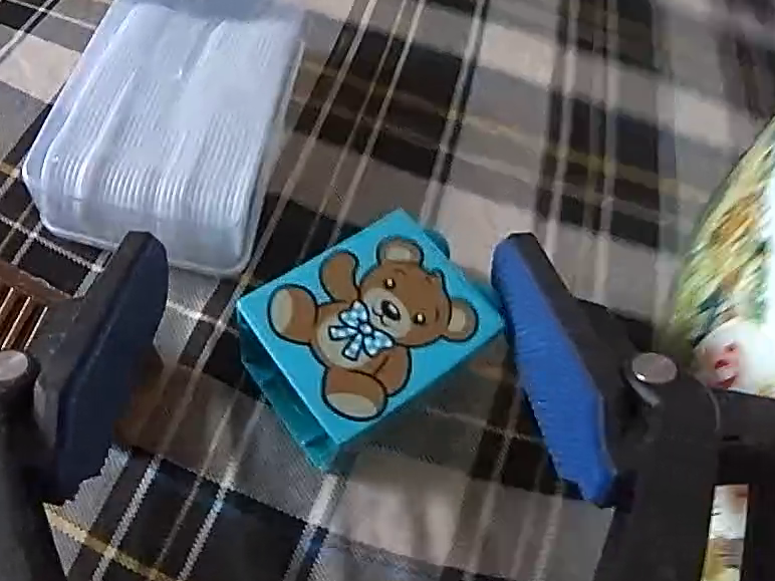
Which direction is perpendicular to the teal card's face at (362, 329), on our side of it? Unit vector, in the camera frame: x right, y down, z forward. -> [0.17, -0.42, -0.89]
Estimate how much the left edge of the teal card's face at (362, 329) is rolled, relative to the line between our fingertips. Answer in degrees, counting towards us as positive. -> 5
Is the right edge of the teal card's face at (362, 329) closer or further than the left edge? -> Further
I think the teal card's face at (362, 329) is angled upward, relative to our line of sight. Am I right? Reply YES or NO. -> YES
